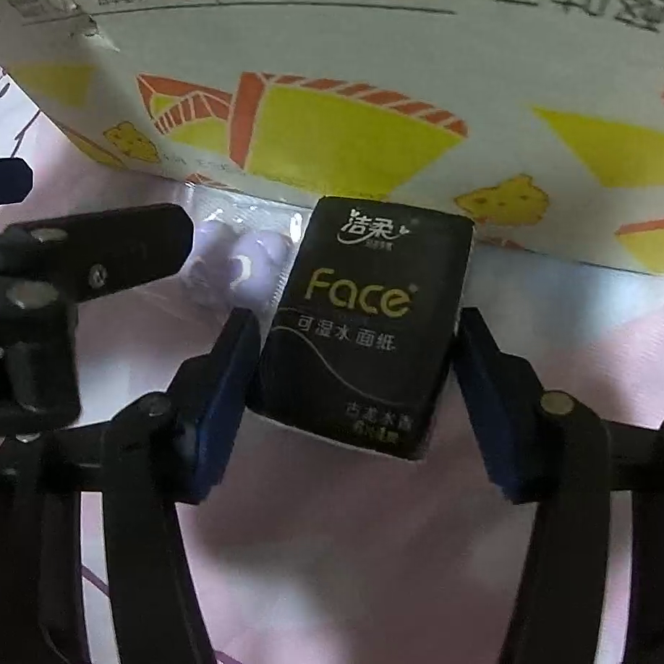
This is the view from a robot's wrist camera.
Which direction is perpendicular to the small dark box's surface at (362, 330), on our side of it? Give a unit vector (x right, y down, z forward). (-0.15, -0.31, -0.94)
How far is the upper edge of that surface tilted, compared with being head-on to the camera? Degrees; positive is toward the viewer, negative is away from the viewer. -18
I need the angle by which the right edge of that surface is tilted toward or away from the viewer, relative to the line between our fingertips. 6 deg toward.
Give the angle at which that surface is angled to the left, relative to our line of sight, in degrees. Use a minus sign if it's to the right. 5
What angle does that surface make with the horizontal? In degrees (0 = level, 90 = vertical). 4 deg.
